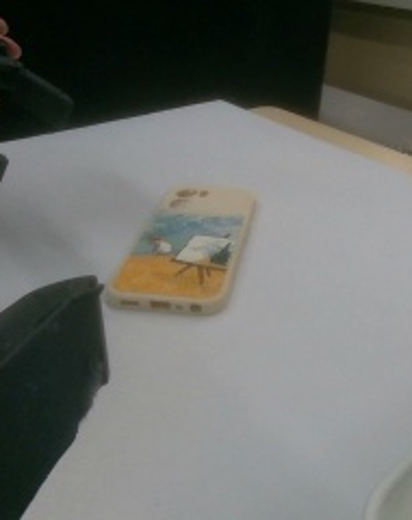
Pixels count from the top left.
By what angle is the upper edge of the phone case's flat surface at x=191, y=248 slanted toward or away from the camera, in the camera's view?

58° away from the camera

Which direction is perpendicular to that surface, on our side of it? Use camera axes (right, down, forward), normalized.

x=-0.04, y=-0.83, z=-0.55

